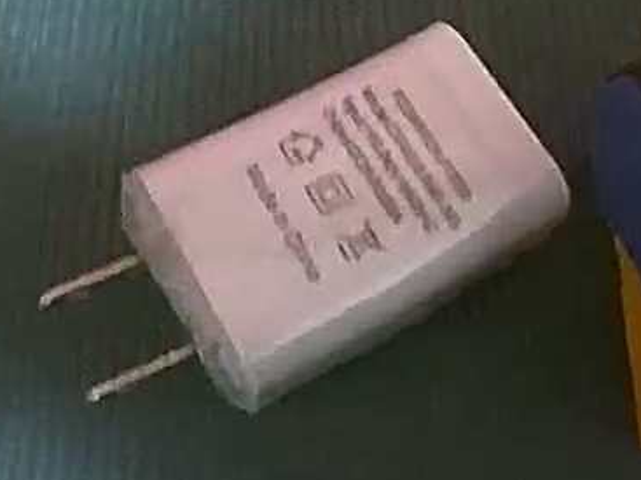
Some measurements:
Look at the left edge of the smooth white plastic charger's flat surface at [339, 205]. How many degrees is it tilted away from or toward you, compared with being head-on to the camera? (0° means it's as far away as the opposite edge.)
6 degrees toward
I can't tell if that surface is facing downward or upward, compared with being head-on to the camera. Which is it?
up
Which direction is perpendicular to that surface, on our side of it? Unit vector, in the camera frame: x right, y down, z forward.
[0.09, -0.29, -0.95]
